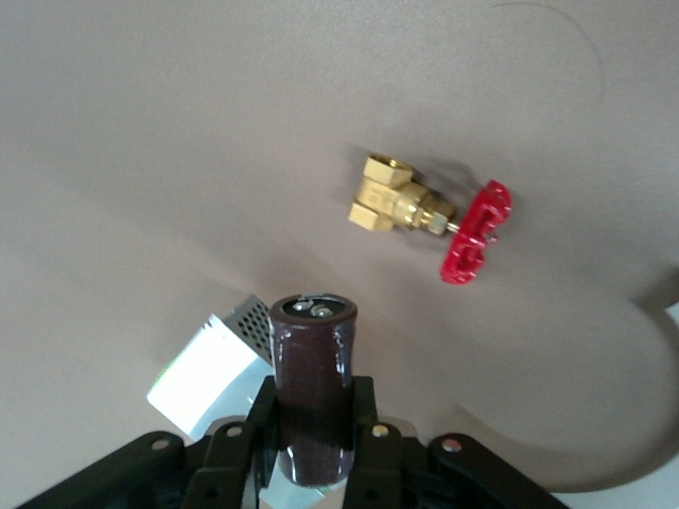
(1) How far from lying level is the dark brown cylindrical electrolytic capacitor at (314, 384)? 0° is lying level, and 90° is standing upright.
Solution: 11°
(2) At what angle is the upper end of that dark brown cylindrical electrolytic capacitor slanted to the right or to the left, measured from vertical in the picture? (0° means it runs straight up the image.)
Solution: 1° left
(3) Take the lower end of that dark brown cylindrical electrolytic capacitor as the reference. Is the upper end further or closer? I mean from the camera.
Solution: closer
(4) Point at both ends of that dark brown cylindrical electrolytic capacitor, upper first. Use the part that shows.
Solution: (312, 294) and (316, 485)
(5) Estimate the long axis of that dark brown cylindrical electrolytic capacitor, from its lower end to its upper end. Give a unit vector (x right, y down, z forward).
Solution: (-0.01, -0.99, -0.16)
